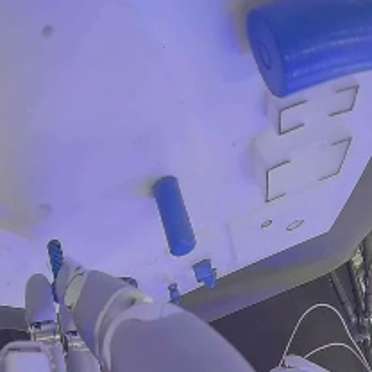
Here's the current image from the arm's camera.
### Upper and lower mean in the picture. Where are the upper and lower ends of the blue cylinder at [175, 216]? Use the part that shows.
[162, 178] and [187, 253]

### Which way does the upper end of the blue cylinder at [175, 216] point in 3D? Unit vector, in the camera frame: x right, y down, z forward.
[-0.36, -0.77, 0.53]

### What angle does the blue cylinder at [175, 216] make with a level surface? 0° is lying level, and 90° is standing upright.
87 deg

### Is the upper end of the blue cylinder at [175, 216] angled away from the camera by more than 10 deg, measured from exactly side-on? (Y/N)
Y

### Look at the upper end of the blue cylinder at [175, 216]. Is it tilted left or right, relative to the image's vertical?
left

